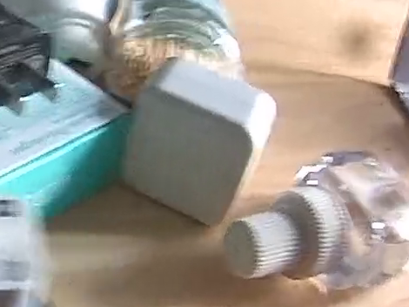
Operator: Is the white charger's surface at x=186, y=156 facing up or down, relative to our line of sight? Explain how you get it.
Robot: Normal (right, down, forward): (-0.28, 0.48, -0.83)
Result: Down
